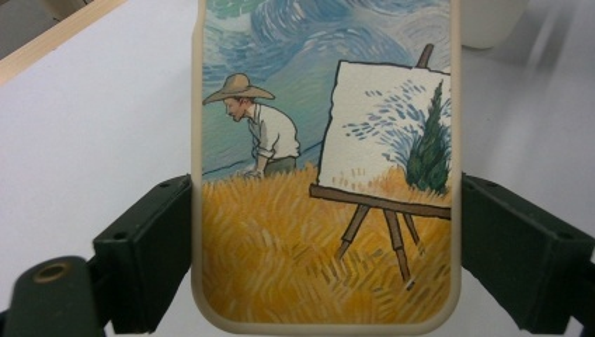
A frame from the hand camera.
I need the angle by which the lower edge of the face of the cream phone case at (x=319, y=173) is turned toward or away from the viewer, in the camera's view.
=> 0°
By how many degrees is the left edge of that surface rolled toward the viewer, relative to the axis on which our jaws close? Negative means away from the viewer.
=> 0
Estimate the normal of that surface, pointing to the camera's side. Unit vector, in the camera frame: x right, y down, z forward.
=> [0.00, -0.01, -1.00]
